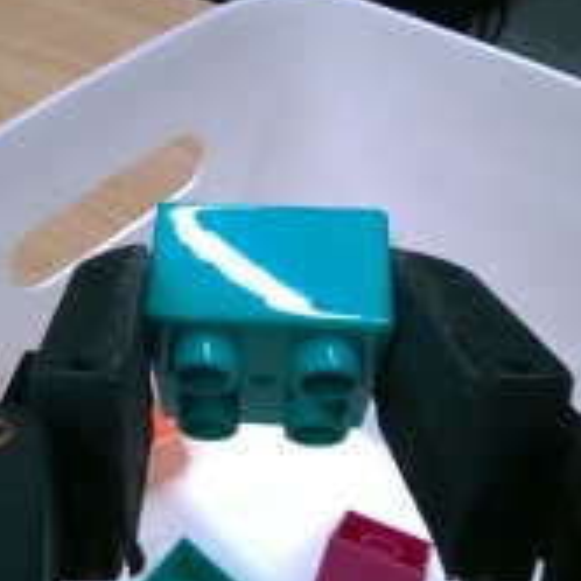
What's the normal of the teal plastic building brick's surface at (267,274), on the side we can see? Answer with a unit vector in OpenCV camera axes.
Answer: [0.08, -0.52, -0.85]
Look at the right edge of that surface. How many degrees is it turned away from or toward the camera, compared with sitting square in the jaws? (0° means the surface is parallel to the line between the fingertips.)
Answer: 1° toward
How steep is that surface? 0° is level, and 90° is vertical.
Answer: 11°
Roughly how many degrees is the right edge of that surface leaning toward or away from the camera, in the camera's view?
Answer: 4° away
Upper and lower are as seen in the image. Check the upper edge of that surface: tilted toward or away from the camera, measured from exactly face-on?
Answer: away
